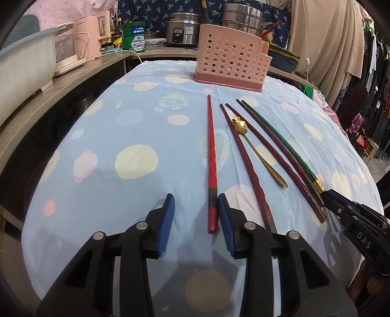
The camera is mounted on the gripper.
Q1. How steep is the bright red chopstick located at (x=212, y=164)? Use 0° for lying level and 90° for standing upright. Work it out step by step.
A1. Ends: lower (x=212, y=233); upper (x=208, y=94)
Axis, upper to lower (right, down, forward): x=-0.05, y=0.74, z=-0.68
Up: x=0.10, y=-0.65, z=-0.75
Result: 1 deg

